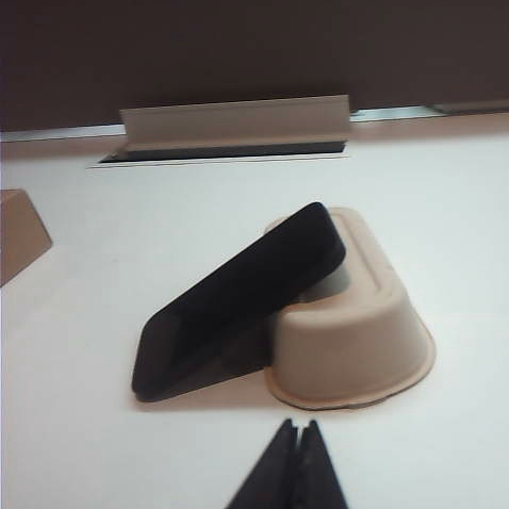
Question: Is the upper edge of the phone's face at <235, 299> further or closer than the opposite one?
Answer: Further.

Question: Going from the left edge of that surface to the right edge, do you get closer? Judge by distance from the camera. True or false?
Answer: True.

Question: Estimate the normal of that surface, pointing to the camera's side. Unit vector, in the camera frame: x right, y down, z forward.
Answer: [-0.59, -0.66, -0.46]

